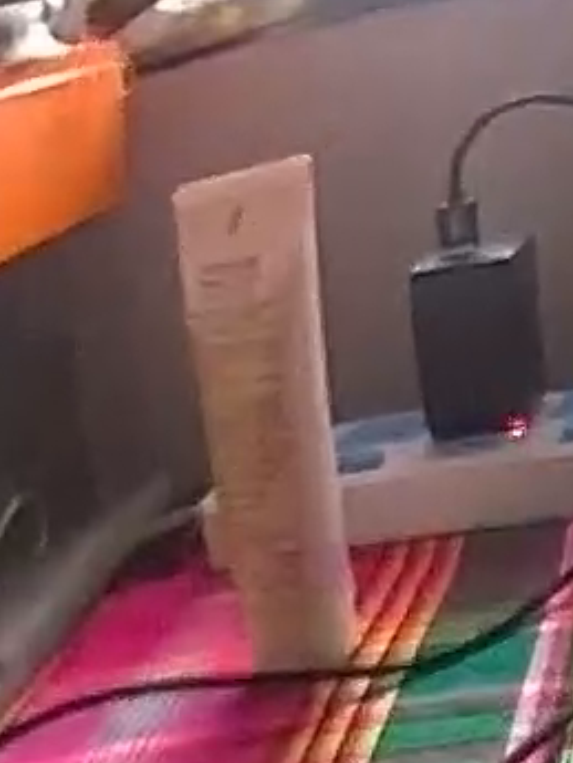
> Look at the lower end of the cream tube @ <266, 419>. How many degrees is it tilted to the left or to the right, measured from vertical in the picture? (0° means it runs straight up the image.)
right by 7 degrees
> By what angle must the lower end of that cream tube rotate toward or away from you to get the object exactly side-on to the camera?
turn it toward me by 9 degrees
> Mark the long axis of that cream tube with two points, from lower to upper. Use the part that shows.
<307, 670> and <243, 168>
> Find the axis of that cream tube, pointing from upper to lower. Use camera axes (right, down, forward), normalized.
x=0.18, y=0.97, z=0.13
